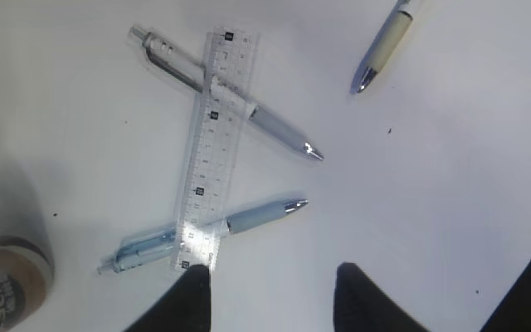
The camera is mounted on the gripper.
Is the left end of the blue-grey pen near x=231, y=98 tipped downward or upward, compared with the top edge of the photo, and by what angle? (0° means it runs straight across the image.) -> Upward by 33°.
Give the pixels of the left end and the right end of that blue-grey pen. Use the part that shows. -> x=129, y=32 and x=323, y=157
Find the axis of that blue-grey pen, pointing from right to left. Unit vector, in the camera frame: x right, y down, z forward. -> x=-0.84, y=-0.54, z=0.00
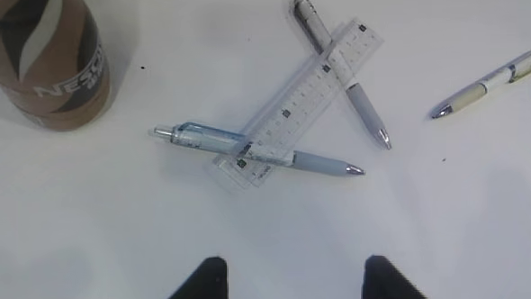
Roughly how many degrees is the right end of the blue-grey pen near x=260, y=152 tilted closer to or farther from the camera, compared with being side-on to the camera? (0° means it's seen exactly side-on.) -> Farther from the camera by 6°.
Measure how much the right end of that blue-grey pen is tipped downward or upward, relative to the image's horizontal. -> Downward by 13°.
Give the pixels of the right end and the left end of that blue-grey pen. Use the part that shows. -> x=364, y=176 and x=153, y=127
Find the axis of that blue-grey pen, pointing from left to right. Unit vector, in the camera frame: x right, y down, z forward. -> x=0.97, y=0.23, z=0.10
